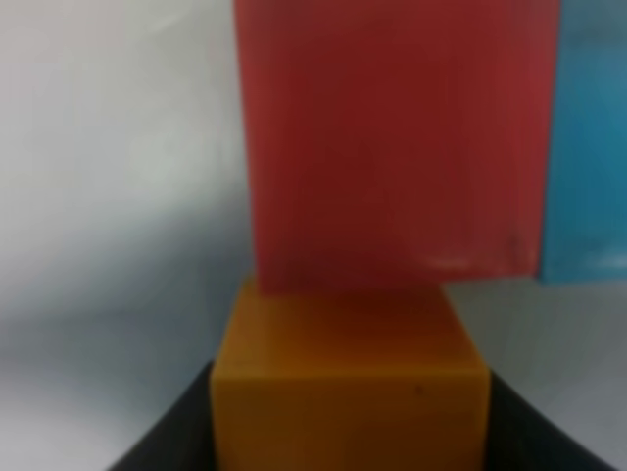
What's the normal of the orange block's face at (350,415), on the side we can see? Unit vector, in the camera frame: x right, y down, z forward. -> x=0.02, y=0.23, z=-0.97
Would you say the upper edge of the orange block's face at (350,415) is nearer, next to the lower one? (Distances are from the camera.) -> yes
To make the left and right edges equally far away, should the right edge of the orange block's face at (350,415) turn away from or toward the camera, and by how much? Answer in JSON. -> {"turn": "toward", "degrees": 5}
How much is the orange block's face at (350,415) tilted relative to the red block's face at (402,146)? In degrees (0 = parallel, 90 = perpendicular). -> 0°
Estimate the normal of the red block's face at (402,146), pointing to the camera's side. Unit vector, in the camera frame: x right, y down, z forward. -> x=0.02, y=0.23, z=-0.97
